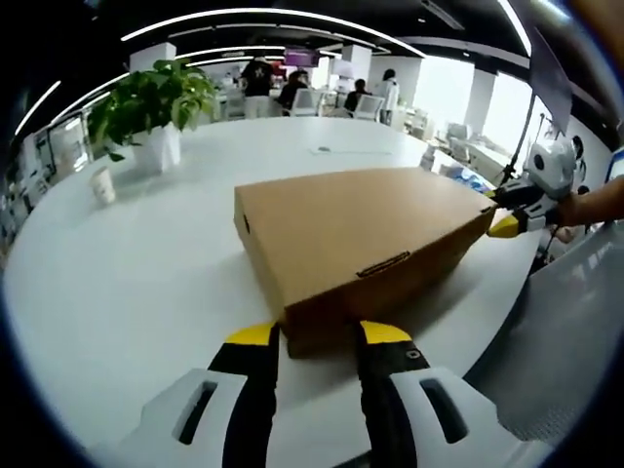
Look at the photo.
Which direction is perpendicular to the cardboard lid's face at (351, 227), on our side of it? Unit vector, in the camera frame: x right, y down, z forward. x=0.01, y=-0.77, z=-0.64
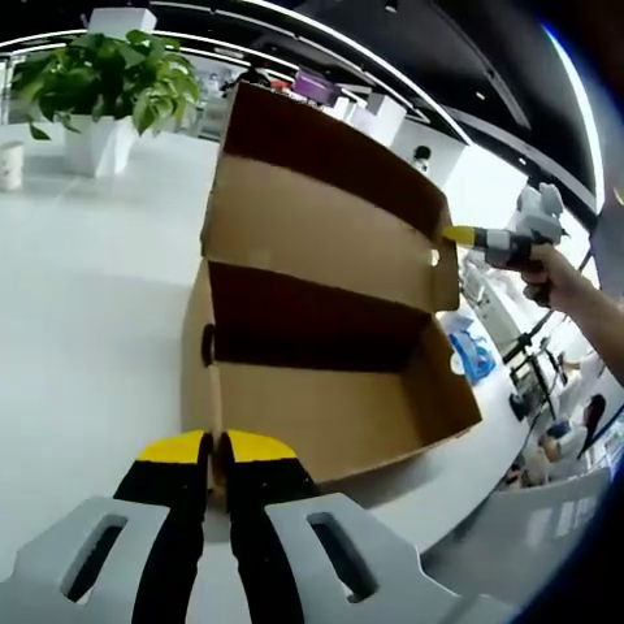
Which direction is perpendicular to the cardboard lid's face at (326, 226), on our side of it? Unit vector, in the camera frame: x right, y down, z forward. x=0.54, y=0.00, z=-0.84
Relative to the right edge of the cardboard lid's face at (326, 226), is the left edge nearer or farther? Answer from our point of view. nearer
